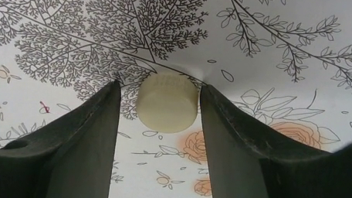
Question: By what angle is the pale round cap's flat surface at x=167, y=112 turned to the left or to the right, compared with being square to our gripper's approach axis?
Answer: left by 3 degrees

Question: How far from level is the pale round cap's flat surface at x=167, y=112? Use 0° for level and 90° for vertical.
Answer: 2 degrees

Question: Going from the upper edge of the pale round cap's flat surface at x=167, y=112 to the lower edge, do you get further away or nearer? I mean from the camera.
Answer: further away

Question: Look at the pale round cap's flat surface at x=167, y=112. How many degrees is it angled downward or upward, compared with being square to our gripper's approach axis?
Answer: up by 18 degrees

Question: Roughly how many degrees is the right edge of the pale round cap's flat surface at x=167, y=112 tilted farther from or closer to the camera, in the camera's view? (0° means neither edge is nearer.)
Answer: closer by 3 degrees

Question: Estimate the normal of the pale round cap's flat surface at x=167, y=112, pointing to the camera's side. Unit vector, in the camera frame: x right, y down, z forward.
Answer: x=-0.02, y=0.65, z=-0.76

